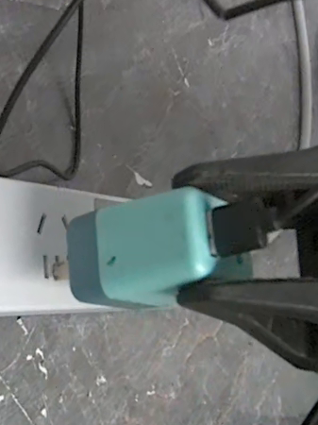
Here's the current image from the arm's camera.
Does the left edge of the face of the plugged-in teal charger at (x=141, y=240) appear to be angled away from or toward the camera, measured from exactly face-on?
away
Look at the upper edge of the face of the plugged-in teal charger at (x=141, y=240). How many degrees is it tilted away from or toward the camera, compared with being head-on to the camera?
6° away
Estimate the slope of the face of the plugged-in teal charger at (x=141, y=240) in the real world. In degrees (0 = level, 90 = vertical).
78°
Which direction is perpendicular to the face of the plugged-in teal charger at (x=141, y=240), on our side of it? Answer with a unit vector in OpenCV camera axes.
x=-0.37, y=-0.13, z=-0.92
